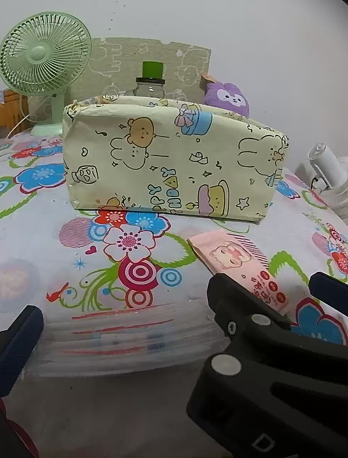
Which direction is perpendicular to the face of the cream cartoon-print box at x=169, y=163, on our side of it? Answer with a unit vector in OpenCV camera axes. x=0.11, y=0.65, z=-0.76
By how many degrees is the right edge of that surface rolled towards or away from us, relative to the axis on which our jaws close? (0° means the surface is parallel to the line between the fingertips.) towards by 2 degrees
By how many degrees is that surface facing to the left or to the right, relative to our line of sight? right by 7 degrees
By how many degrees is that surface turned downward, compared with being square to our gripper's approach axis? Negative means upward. 30
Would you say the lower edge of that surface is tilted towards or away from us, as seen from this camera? away
